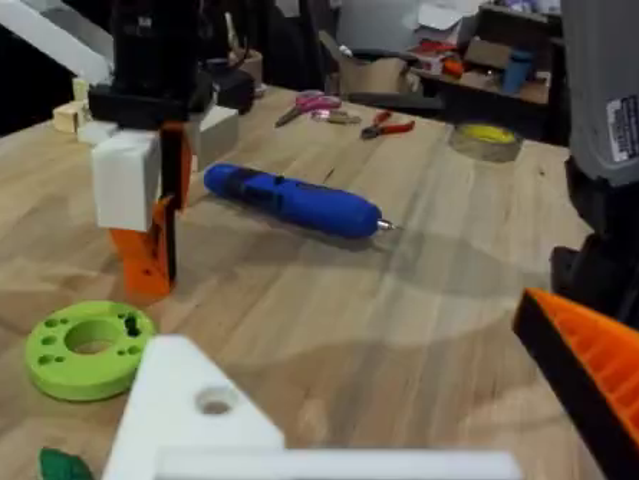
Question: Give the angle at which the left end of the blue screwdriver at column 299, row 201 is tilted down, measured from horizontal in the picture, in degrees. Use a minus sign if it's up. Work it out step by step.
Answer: Ends: left column 205, row 174; right column 393, row 229
Result: -16

